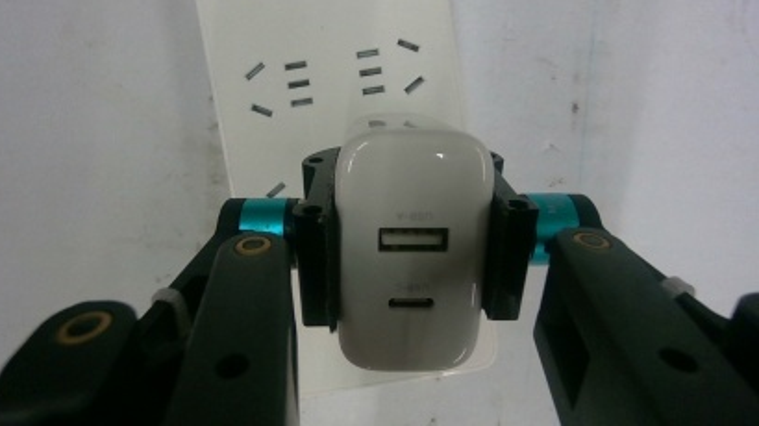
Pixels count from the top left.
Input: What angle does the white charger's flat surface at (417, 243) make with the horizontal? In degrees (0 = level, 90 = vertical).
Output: 9°.
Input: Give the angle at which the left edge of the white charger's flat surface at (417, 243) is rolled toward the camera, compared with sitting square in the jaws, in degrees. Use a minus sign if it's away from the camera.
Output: -1
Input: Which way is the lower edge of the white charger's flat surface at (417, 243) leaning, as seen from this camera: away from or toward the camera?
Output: Away.
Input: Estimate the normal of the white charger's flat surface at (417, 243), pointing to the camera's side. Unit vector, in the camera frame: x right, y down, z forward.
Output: (0.02, 0.26, -0.97)
